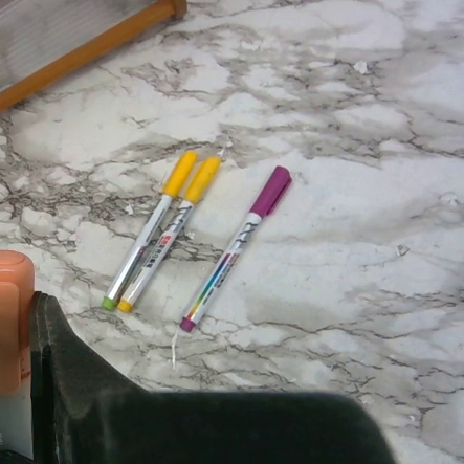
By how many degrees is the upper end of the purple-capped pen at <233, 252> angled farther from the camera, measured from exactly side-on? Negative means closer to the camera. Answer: 19
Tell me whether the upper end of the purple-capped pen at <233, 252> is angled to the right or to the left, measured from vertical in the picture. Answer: to the right
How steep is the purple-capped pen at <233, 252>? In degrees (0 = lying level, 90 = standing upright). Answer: 1 degree
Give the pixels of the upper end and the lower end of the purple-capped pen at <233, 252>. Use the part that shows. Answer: <287, 168> and <183, 329>
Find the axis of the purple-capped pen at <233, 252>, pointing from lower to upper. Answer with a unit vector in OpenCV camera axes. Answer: [0.48, -0.81, 0.35]
